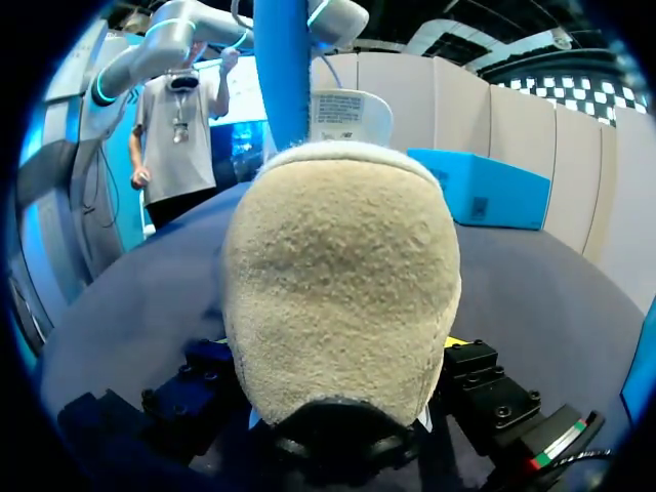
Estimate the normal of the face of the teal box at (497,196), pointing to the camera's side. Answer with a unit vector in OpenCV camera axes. x=-0.01, y=0.43, z=-0.90
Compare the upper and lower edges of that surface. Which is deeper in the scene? the lower edge
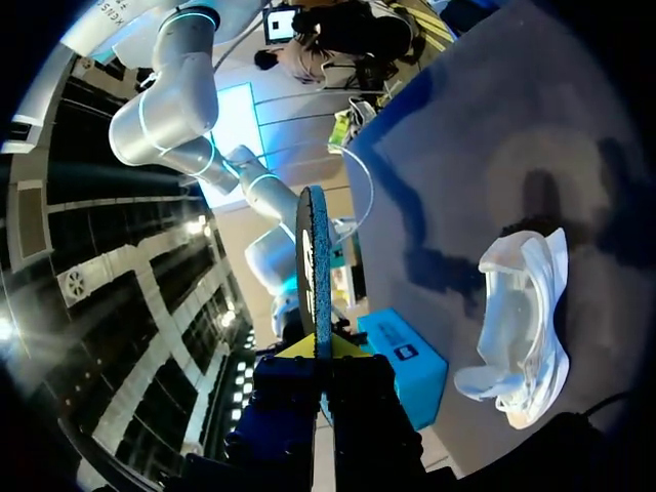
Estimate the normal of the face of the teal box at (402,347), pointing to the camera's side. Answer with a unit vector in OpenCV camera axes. x=-0.18, y=-0.97, z=-0.18
